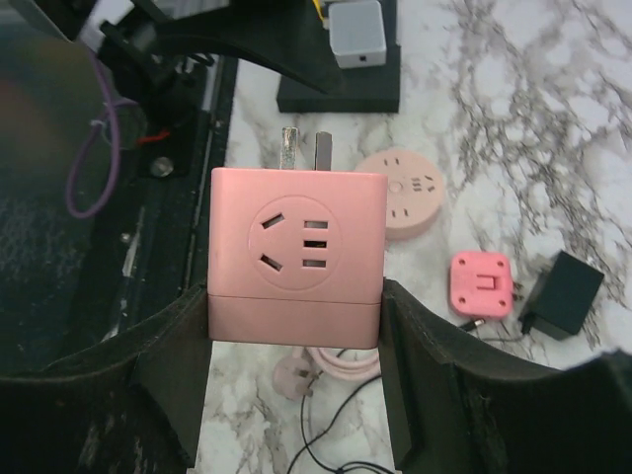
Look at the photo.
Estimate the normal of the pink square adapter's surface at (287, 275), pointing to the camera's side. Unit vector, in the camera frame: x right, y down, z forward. [-0.03, 0.05, -1.00]
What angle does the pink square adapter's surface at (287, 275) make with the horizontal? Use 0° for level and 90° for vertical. 30 degrees
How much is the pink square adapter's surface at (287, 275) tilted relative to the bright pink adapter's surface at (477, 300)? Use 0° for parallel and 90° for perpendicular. 31 degrees
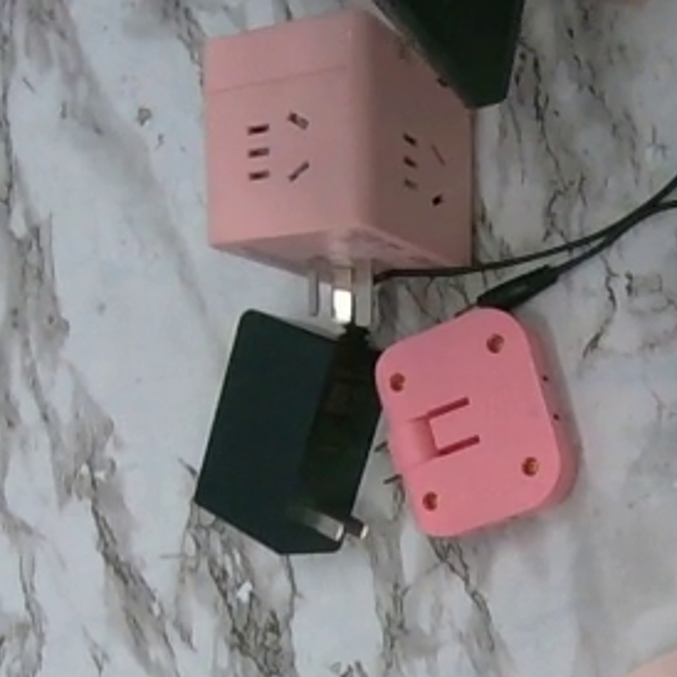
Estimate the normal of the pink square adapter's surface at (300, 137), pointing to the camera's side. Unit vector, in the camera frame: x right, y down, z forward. [-0.62, -0.14, -0.77]
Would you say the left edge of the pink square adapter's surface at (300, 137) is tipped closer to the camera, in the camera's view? no
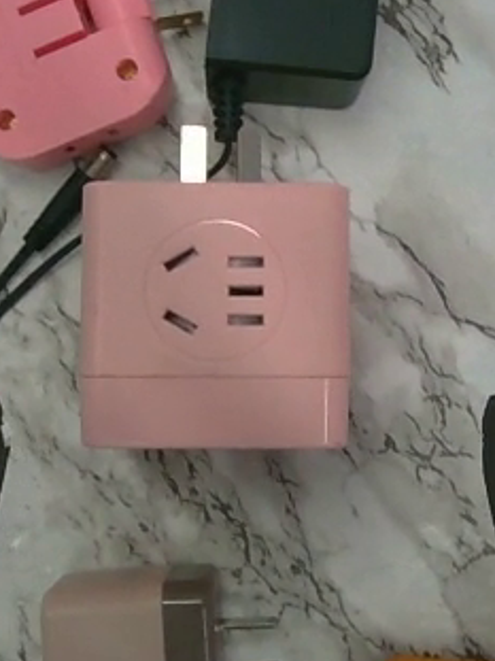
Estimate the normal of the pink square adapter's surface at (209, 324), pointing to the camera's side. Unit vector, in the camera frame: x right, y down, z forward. [-0.02, -0.02, -1.00]
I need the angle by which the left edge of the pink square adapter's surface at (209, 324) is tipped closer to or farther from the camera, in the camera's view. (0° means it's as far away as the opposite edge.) farther by 4 degrees
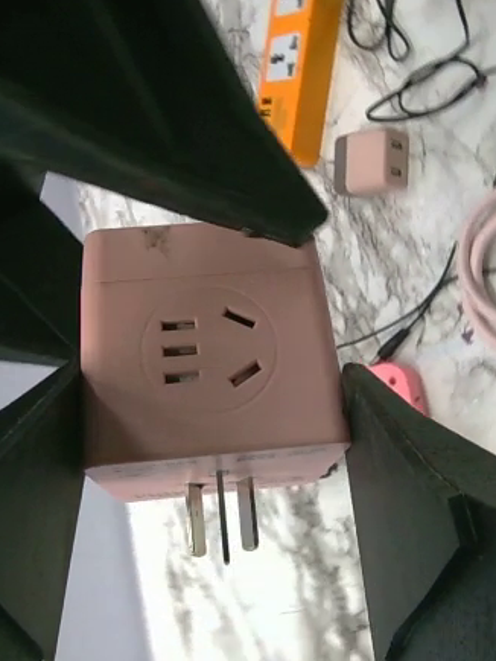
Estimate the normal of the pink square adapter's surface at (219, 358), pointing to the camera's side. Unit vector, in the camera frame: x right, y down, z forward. [0.02, -0.34, -0.94]
